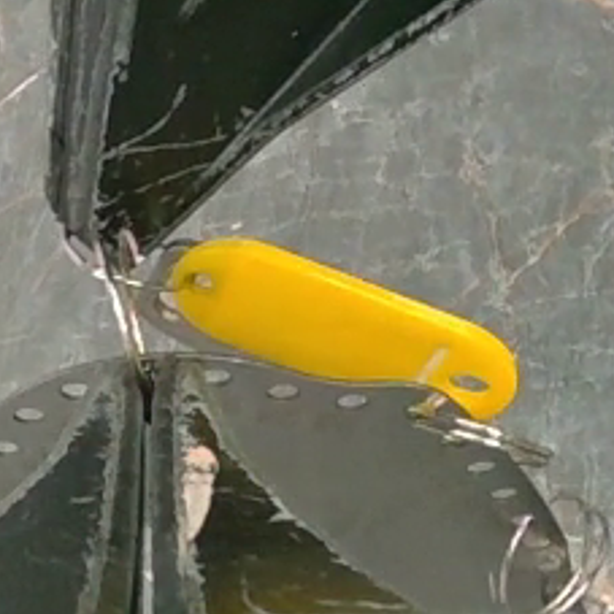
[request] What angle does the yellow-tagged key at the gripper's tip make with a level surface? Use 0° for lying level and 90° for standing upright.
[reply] 44 degrees
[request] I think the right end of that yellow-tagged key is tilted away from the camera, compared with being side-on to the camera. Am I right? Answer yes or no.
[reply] yes
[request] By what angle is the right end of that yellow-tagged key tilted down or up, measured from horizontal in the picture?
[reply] 16 degrees down
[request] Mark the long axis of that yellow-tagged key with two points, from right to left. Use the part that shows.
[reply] (x=518, y=381) and (x=166, y=281)
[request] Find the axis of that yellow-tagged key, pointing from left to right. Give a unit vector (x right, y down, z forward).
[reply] x=0.89, y=0.25, z=0.38
